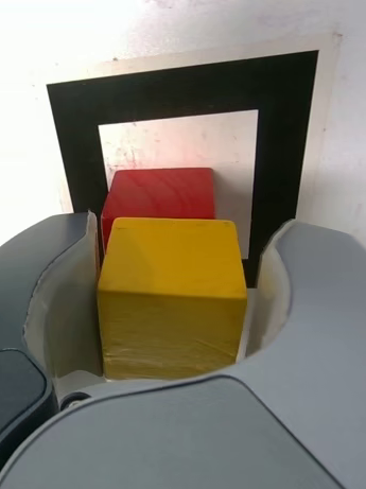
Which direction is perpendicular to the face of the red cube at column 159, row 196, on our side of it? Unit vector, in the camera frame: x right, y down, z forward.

[0.01, -0.79, -0.61]

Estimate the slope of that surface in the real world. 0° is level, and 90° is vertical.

88°

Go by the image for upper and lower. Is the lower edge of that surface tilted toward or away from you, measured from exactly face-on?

Toward me

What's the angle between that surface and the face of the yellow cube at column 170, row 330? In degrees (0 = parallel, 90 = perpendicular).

79°

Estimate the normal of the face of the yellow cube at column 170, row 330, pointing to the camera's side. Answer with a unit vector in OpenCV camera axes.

[-0.02, 0.45, -0.89]

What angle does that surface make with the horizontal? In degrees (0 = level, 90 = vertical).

9°

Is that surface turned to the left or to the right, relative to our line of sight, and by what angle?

To the left by 4°

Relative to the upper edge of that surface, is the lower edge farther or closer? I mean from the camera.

Farther

